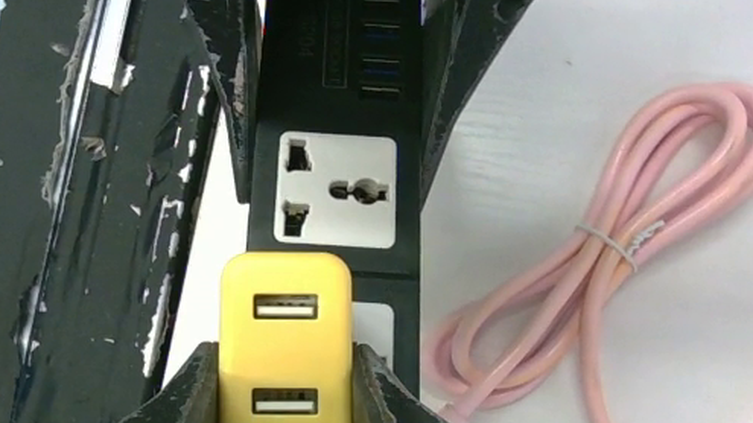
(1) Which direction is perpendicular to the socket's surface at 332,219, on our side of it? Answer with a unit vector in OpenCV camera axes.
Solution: [0.14, -0.38, -0.91]
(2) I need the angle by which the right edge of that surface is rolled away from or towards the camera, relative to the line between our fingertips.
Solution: 2 deg away
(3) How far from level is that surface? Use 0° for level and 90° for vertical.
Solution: 14 deg
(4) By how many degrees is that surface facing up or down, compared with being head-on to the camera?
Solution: 22 deg up
